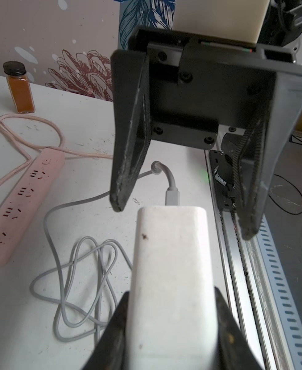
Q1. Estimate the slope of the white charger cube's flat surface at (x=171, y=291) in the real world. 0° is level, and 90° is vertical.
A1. 16°

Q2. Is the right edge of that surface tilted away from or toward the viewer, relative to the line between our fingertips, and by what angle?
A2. 0°

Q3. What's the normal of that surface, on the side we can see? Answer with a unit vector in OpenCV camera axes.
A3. (-0.07, -0.54, -0.84)

